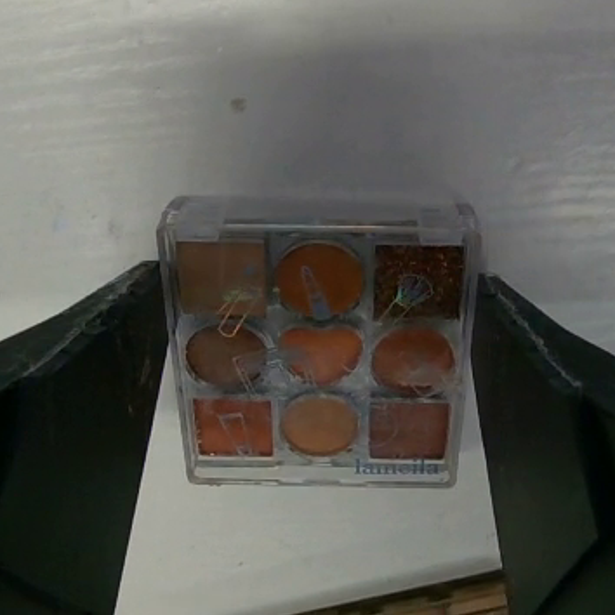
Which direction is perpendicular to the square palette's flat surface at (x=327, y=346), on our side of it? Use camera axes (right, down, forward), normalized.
(-0.10, 0.47, -0.88)
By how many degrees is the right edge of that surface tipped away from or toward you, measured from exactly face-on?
5° toward
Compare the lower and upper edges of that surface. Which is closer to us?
upper
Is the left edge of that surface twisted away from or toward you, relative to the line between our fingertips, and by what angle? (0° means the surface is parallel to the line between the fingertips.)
2° away
